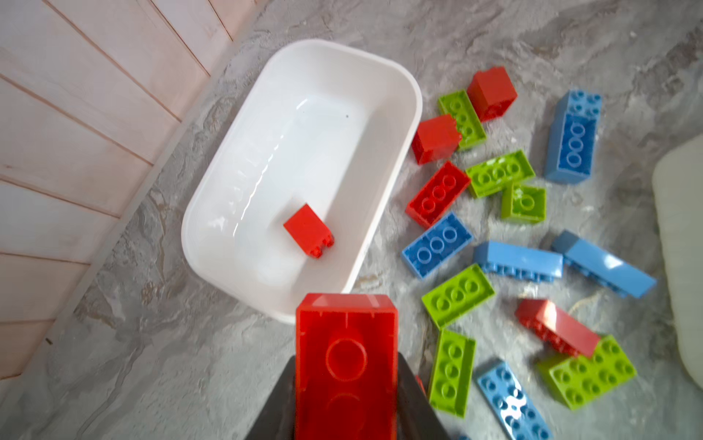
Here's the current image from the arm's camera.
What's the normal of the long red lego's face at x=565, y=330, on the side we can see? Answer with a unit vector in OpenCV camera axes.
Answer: x=-0.08, y=-0.23, z=-0.97
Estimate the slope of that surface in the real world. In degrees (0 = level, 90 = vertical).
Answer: 2°.
